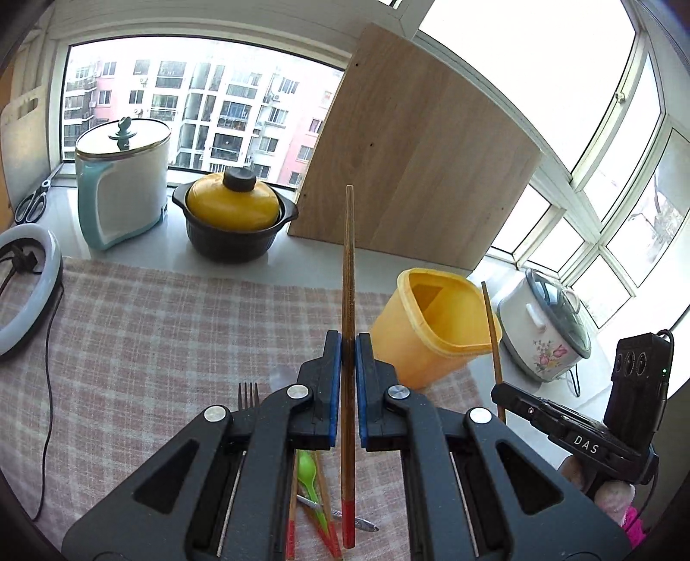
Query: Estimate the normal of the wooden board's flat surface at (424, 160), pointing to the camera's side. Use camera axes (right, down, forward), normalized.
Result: [0.27, 0.65, -0.71]
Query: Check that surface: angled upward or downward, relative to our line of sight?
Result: down
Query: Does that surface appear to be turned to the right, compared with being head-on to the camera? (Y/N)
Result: Y
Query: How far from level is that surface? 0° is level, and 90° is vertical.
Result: 83 deg
